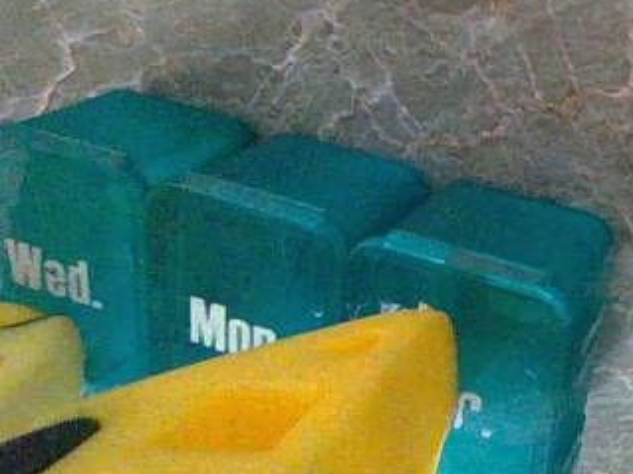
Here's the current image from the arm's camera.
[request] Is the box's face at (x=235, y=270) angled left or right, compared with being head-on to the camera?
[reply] left
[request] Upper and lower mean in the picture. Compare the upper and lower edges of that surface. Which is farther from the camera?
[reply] lower
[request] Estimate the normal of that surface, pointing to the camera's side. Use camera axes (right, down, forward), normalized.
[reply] x=-0.56, y=0.41, z=-0.72
